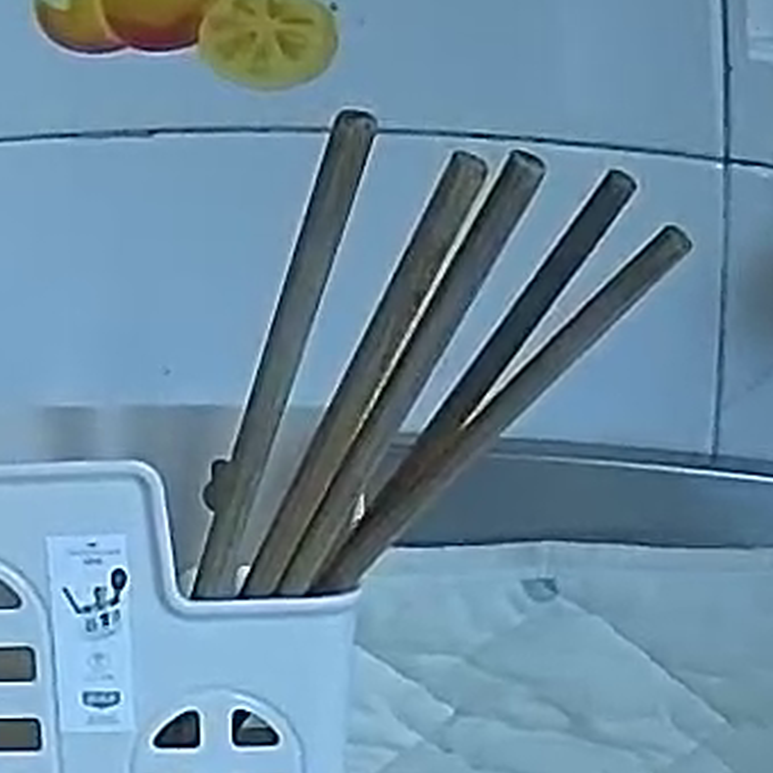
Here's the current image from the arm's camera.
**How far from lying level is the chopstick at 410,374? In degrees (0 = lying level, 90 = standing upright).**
55°

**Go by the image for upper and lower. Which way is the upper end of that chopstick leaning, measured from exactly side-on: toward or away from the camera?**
Toward the camera

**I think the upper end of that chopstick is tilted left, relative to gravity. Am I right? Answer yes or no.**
No

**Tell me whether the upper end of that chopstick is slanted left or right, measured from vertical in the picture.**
Right

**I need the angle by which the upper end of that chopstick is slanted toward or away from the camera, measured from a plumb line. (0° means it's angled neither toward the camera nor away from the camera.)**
Toward the camera by 28°

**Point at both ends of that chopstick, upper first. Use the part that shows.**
532,153 and 285,596

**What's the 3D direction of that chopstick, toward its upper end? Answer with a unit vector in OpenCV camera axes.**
(0.39, -0.72, -0.57)

